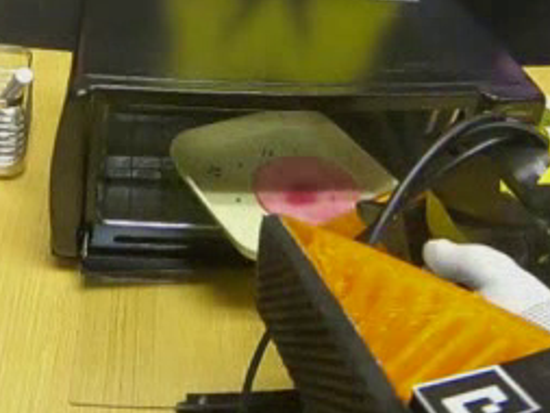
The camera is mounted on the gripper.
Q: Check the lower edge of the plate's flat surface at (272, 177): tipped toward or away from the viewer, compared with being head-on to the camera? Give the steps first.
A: Normal (right, down, forward): x=0.20, y=-0.70, z=-0.69
Result: toward
